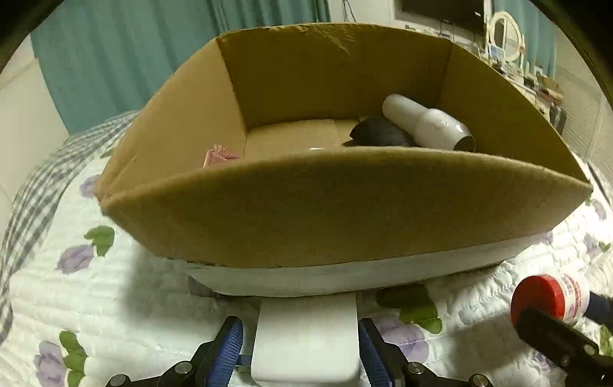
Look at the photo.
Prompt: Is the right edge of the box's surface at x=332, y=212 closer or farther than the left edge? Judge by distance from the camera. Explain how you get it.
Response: Normal (right, down, forward): (0.08, 0.73, -0.68)
Result: Farther.

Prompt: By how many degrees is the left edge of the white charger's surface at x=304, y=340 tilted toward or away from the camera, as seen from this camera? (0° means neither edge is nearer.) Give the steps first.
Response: Normal (right, down, forward): (0.00, -0.80, -0.60)
Result: 0 deg.

